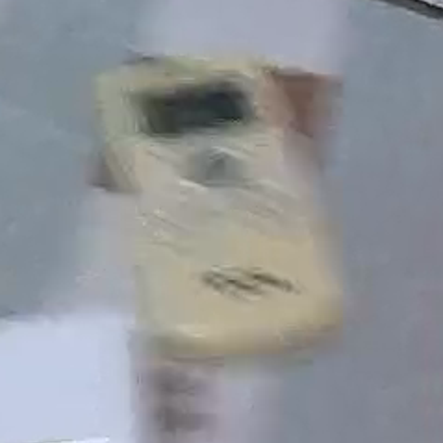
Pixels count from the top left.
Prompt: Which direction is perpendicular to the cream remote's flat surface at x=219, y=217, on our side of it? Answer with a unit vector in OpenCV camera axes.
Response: x=-0.05, y=-0.68, z=-0.73

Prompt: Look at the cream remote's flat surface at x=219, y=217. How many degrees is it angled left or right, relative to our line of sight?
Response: left by 4 degrees

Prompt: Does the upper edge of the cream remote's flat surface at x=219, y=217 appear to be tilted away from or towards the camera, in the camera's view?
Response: away from the camera

